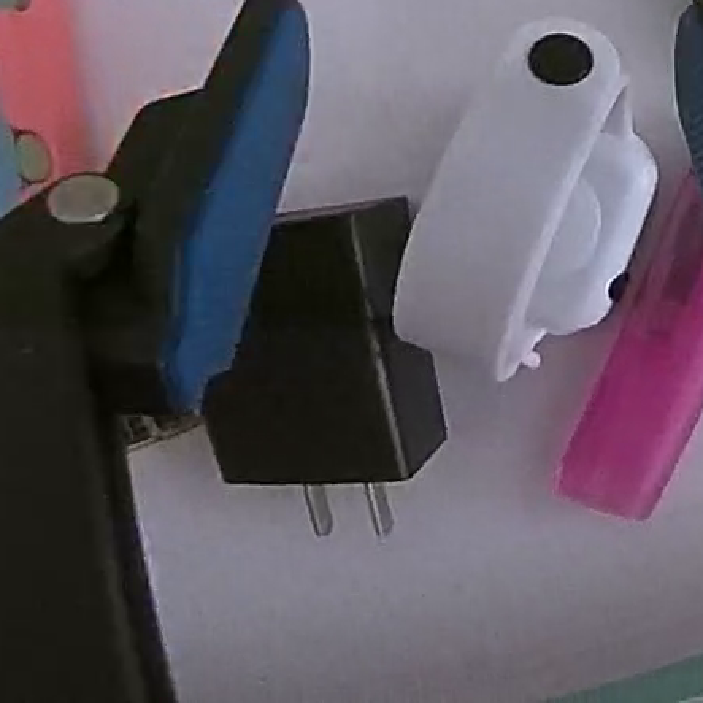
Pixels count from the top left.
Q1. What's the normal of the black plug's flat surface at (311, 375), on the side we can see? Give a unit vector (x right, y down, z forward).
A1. (-0.35, 0.31, -0.88)

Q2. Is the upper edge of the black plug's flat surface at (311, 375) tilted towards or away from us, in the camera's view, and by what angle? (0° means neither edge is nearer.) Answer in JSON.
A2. {"direction": "towards", "degrees": 21}

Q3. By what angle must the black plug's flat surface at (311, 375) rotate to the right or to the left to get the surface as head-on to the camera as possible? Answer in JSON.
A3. {"turn": "right", "degrees": 24}

